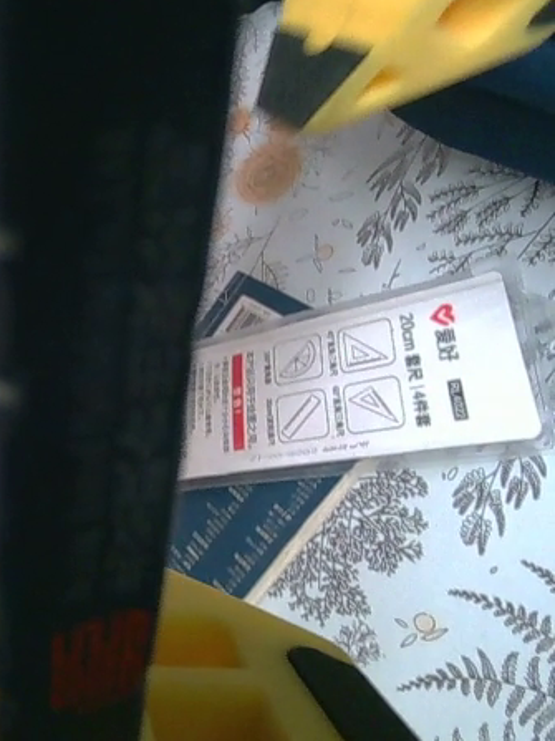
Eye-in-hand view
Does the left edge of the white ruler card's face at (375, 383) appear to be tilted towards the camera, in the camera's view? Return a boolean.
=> False
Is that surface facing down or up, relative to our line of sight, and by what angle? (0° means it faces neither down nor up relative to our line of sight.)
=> 23° up
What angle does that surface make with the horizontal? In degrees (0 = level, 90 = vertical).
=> 2°
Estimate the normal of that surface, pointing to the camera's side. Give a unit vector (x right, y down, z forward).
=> [-0.42, -0.38, -0.82]
